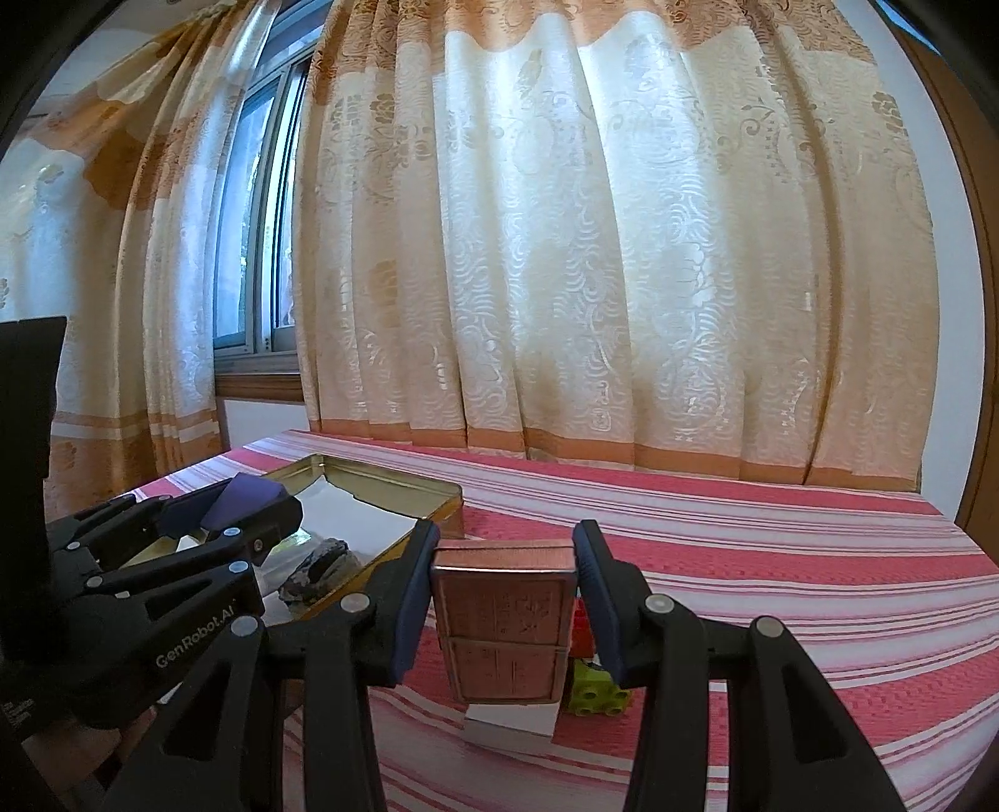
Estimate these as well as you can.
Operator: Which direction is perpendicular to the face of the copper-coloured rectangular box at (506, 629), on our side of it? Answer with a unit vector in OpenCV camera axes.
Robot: x=0.00, y=0.14, z=-0.99
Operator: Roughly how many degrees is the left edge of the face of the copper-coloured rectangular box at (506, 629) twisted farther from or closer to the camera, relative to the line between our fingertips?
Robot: Closer by 1 degree.
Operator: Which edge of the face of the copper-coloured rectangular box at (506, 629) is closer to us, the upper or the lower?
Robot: Upper.
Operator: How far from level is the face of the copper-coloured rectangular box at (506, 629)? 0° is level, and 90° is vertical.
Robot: 86 degrees.
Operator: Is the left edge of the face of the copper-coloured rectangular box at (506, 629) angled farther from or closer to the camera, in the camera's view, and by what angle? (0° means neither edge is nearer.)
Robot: Closer by 2 degrees.
